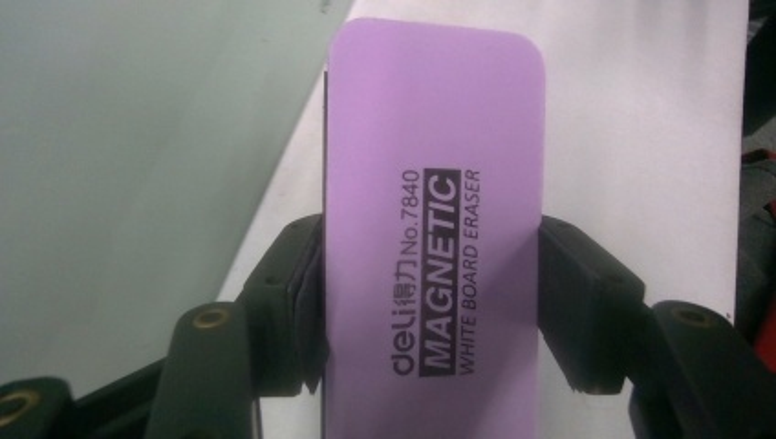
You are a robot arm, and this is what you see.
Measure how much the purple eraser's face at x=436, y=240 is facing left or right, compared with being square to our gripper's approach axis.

right by 11 deg

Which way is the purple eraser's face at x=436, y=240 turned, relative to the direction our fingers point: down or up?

up

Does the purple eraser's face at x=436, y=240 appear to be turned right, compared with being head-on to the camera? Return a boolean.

true

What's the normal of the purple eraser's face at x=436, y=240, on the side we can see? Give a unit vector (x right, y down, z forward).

x=0.17, y=-0.02, z=-0.98

